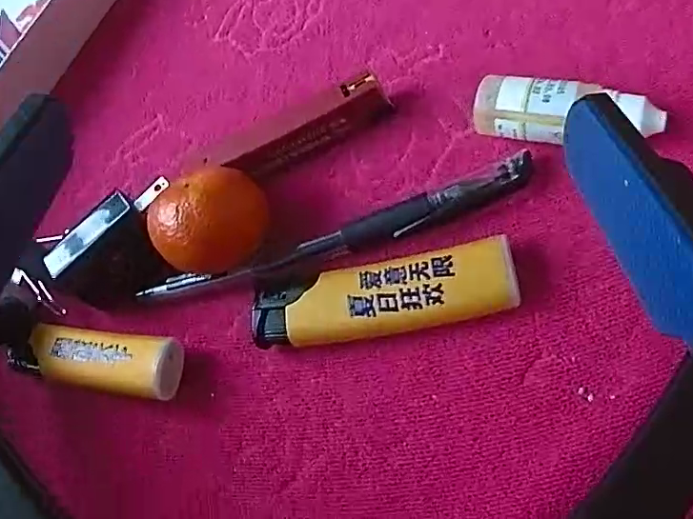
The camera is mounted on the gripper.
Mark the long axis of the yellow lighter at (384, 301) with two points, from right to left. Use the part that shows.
(514, 266) and (250, 322)
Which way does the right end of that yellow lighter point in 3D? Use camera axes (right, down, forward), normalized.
[0.94, -0.21, -0.28]
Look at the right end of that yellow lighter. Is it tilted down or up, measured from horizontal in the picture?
Up
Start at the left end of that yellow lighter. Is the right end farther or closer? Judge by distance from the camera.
Closer
